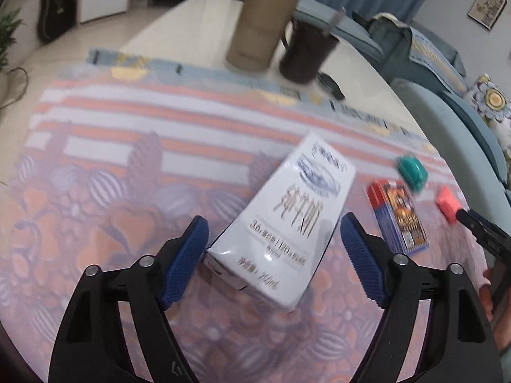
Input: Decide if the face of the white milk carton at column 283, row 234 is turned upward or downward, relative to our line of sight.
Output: Upward.
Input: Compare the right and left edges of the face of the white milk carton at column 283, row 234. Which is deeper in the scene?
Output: The right edge.
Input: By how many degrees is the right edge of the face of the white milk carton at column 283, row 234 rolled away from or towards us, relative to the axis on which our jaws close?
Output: Away from us by 24 degrees.
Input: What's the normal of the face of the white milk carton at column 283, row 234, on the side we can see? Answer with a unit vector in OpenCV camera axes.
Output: (0.35, -0.48, -0.80)
